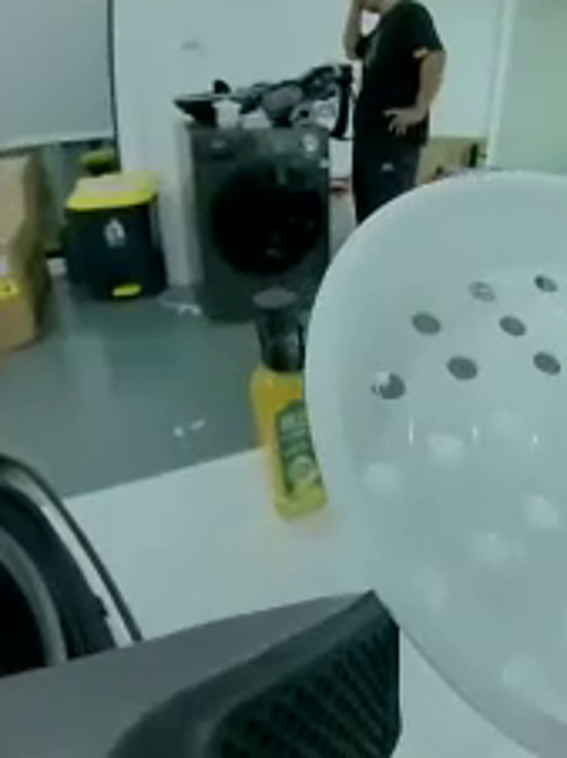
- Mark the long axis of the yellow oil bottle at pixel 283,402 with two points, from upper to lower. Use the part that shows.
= 274,290 and 296,515
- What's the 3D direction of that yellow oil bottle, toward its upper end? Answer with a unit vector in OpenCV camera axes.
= x=-0.07, y=-0.89, z=-0.45
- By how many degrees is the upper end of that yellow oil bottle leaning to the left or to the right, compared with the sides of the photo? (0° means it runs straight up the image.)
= To the left by 5 degrees.
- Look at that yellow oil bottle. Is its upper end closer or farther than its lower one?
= Closer.
